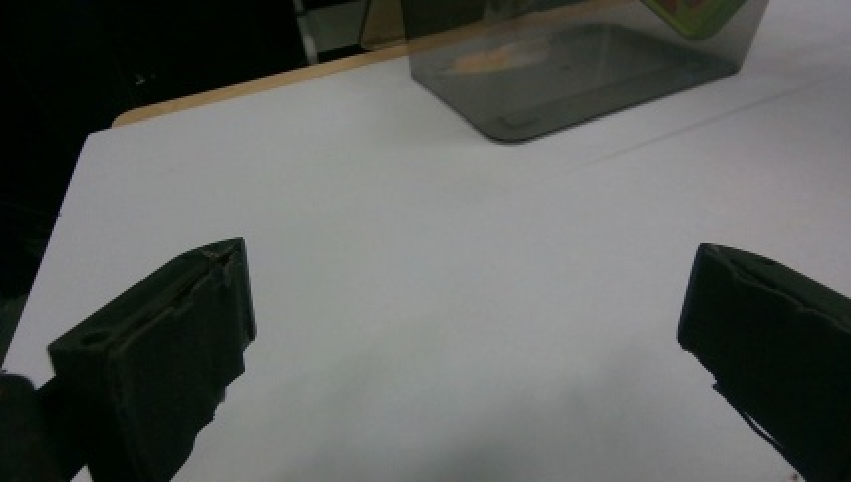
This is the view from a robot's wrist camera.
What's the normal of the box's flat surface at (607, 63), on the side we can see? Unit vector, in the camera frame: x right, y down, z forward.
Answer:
[0.40, 0.58, -0.71]
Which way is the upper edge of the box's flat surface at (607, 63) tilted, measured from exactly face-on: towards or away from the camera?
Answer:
towards the camera
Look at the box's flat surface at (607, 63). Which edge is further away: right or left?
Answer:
the right edge
